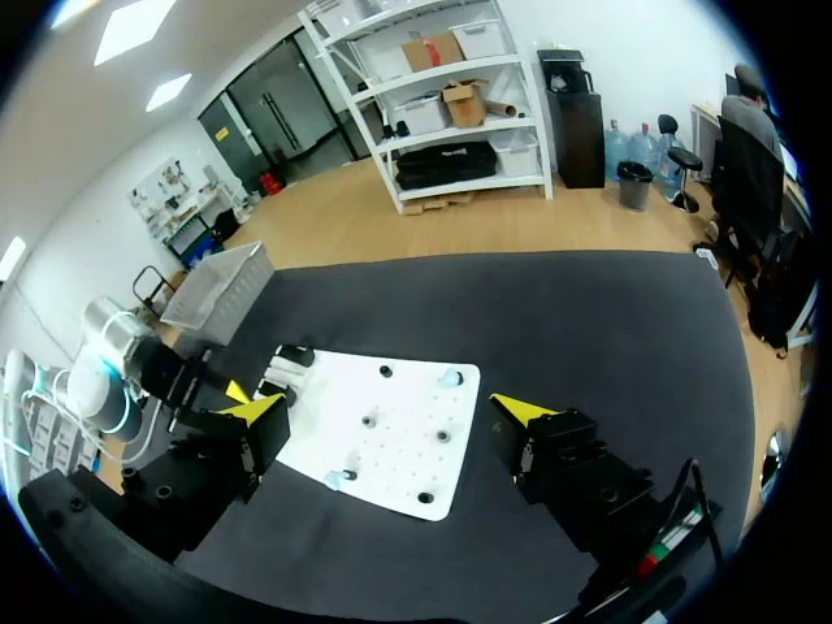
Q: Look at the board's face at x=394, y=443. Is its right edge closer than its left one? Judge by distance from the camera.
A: yes
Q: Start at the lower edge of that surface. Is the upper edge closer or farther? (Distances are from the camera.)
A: farther
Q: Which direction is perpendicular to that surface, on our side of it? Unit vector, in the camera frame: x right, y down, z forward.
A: [-0.31, -0.61, -0.73]
